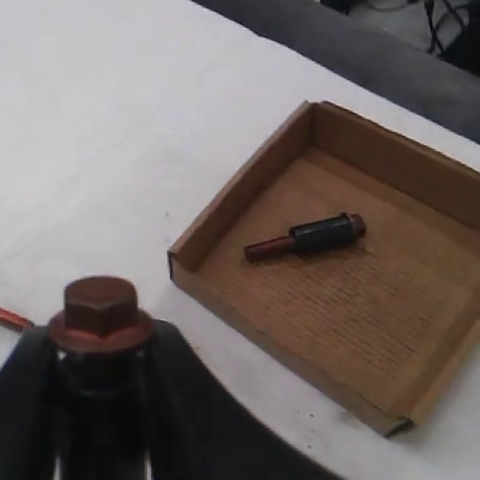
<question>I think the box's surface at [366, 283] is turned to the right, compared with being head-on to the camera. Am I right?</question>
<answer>yep</answer>
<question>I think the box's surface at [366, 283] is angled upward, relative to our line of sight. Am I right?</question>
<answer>yep</answer>
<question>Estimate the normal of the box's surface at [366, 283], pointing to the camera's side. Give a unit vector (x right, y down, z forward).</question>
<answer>(0.07, -0.48, -0.88)</answer>
